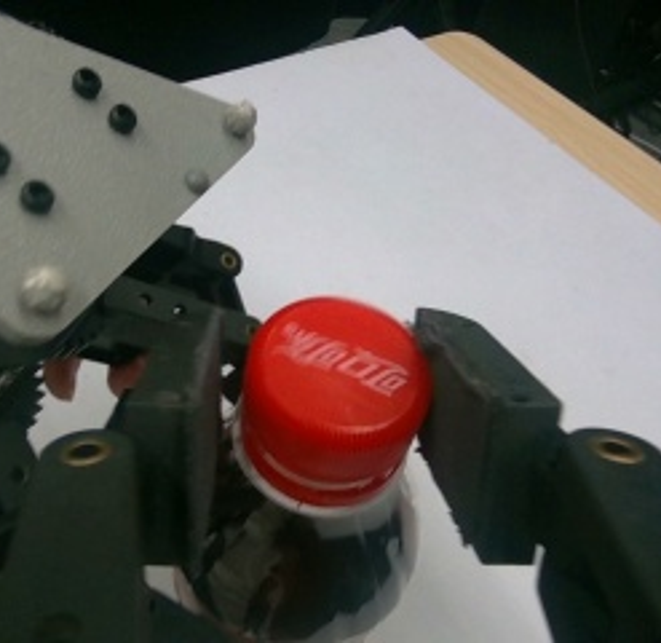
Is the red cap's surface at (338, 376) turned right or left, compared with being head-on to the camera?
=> right
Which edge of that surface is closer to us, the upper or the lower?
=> the lower edge
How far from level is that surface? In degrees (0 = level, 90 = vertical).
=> 8°
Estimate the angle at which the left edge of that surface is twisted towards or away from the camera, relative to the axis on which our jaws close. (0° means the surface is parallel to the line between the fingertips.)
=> 6° towards the camera
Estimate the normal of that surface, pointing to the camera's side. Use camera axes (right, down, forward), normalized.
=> x=0.19, y=-0.68, z=-0.70
